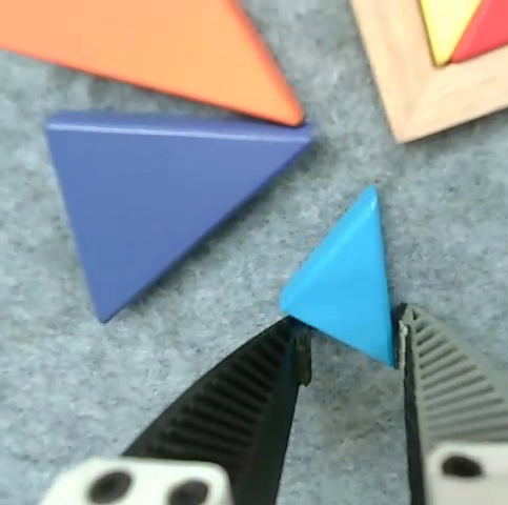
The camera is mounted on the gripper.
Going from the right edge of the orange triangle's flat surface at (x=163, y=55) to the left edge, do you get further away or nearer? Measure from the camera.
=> Further away
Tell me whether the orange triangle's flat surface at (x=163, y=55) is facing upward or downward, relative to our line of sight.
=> Down
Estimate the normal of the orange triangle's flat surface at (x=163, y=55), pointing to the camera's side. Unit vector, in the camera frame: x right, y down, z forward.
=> [-0.13, 0.53, -0.84]
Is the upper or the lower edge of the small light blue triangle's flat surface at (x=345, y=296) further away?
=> Lower
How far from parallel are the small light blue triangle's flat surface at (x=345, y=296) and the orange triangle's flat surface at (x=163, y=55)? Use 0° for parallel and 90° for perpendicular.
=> 2°
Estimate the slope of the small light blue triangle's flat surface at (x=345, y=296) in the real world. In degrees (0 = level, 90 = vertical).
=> 1°
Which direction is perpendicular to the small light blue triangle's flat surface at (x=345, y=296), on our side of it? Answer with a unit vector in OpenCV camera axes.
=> [-0.13, 0.55, -0.83]
